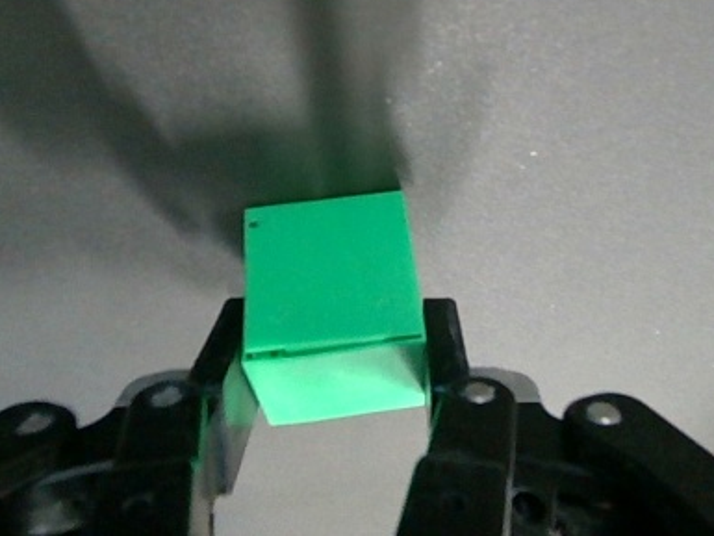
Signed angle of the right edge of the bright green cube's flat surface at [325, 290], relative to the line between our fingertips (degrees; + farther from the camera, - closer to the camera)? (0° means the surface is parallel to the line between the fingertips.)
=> -1
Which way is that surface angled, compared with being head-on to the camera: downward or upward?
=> Up.
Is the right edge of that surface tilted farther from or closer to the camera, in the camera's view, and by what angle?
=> Closer by 7 degrees.
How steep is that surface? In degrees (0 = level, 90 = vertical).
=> 89 degrees.
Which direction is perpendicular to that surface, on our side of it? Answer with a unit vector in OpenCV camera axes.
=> (-0.07, -0.50, -0.87)
